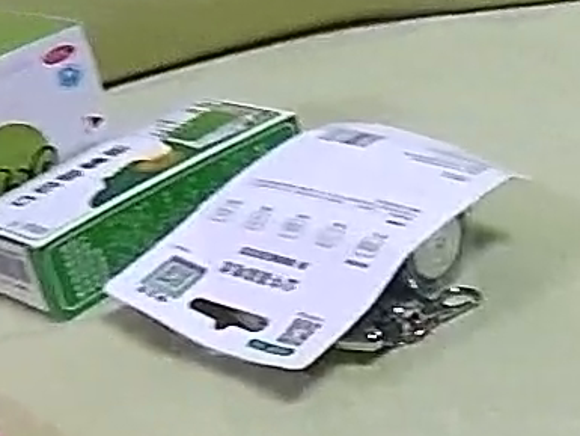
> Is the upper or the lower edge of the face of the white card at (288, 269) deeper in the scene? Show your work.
Normal (right, down, forward): x=-0.41, y=-0.67, z=-0.61
Result: upper
